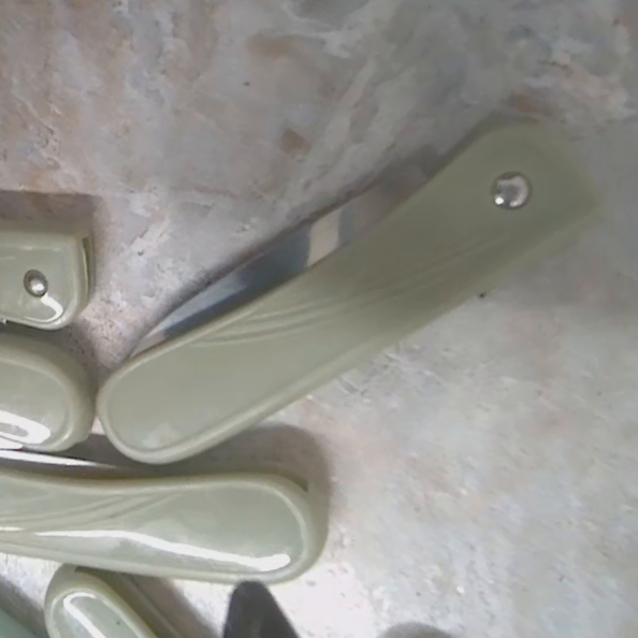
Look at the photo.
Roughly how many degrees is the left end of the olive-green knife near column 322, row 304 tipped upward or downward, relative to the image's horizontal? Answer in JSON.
{"direction": "down", "degrees": 31}

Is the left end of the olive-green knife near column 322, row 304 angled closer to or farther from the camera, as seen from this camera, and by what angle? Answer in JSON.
{"direction": "farther", "degrees": 10}

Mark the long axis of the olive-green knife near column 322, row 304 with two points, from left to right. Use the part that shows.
column 105, row 435 and column 569, row 155

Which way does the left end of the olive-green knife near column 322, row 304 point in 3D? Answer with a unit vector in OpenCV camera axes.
[-0.85, 0.50, 0.17]

